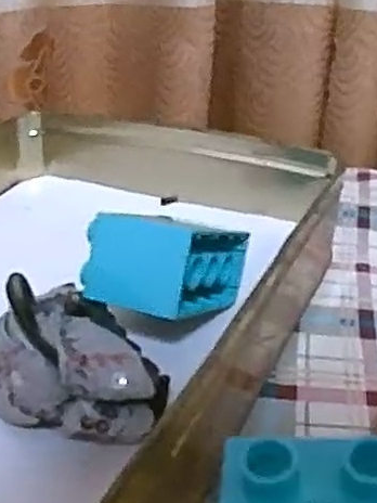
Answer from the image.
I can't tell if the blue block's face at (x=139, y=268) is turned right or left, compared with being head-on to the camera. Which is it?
left

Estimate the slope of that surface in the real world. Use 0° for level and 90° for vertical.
63 degrees

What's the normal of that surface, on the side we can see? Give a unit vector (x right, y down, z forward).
x=-0.40, y=0.01, z=-0.92

